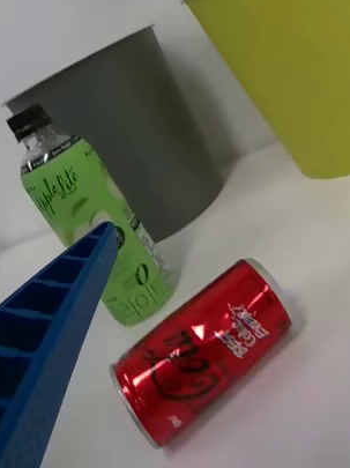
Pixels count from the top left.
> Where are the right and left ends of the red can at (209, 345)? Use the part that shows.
(277, 285) and (130, 414)
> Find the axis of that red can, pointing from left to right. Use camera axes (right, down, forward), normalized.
x=0.81, y=-0.59, z=0.06
